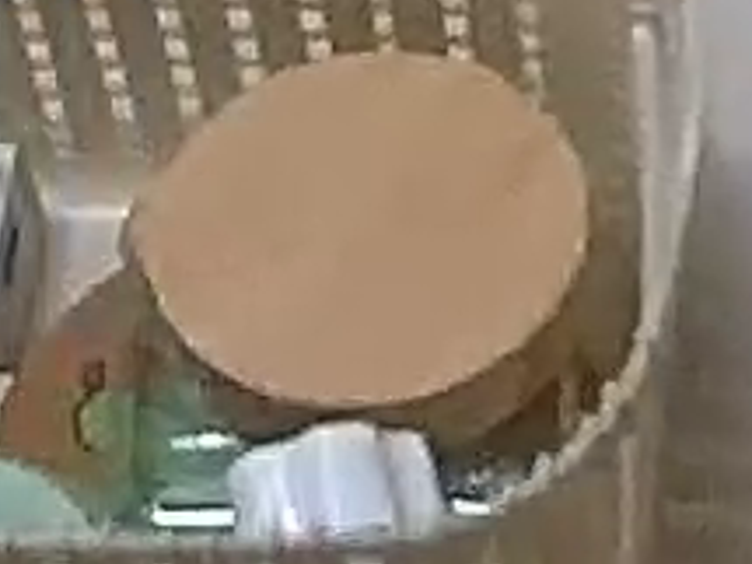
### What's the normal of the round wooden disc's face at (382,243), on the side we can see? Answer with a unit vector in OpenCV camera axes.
x=-0.13, y=-0.56, z=-0.82

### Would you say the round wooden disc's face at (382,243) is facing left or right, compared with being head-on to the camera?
Left.

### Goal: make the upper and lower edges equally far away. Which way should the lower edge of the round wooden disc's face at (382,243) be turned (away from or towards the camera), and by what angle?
Turn it away from the camera by 35 deg.

